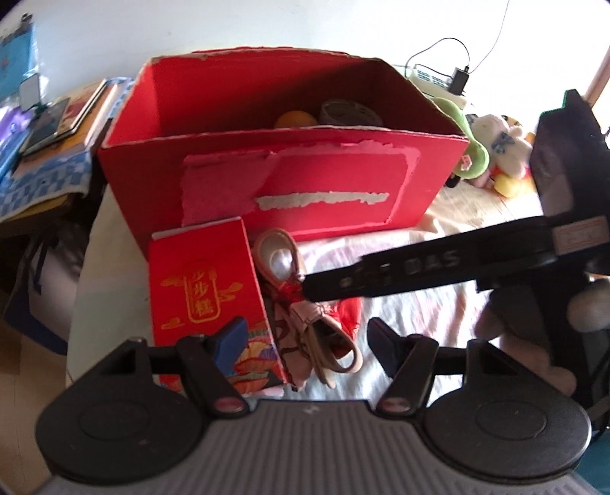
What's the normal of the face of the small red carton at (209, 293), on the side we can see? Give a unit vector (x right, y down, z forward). (0.08, -0.53, -0.84)
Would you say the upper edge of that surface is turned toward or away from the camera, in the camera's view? away from the camera
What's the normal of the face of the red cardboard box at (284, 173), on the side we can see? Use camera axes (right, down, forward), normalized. (0.26, 0.81, -0.53)
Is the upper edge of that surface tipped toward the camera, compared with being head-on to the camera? yep
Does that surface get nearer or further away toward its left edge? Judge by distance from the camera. nearer
